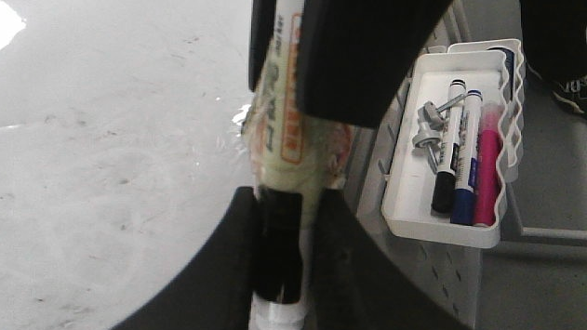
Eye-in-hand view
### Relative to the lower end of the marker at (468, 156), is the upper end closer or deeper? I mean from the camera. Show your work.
Ends: upper (473, 90); lower (462, 225)
Axis, lower to upper (right, down, forward): x=0.32, y=-0.77, z=0.55
Result: deeper

